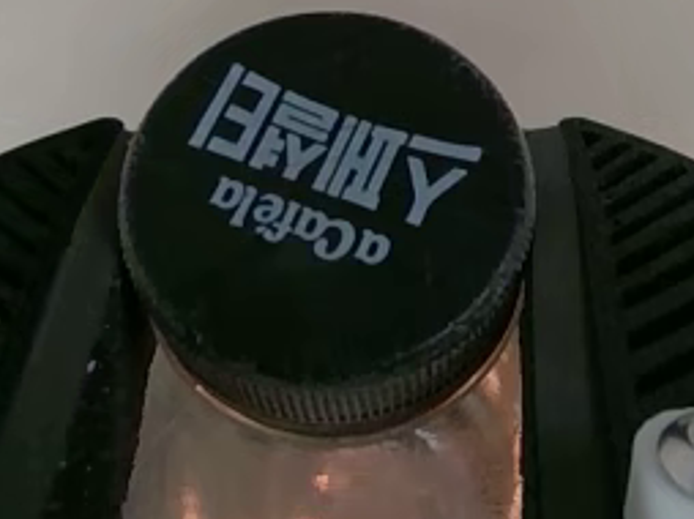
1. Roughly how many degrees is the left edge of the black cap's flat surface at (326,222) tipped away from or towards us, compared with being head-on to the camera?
5 deg away
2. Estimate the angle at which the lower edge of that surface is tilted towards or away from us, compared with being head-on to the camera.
25 deg towards
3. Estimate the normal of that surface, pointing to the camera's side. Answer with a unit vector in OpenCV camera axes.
[-0.06, -0.39, -0.92]
